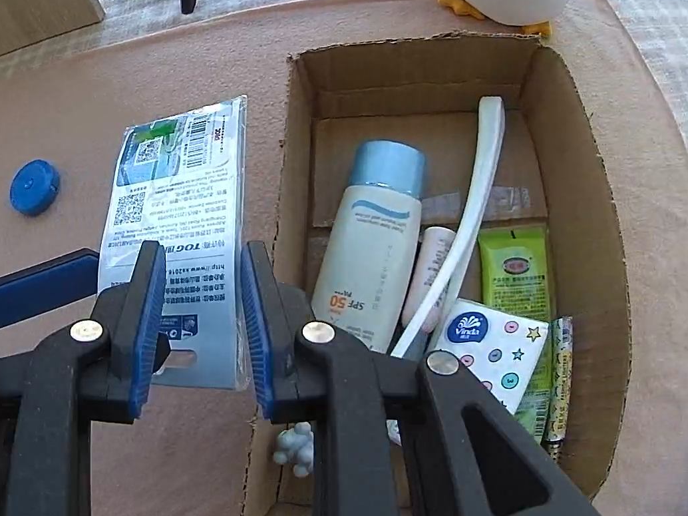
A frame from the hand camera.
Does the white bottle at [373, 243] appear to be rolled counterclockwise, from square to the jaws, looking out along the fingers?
no
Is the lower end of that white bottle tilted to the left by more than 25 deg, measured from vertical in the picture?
no
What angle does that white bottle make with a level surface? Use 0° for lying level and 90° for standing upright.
3 deg
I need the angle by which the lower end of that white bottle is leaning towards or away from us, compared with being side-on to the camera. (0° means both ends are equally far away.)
16 deg towards
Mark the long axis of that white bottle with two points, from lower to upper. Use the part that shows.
[343, 343] and [395, 141]
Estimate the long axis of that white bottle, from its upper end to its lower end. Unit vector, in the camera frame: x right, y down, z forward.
(-0.26, 0.94, -0.21)
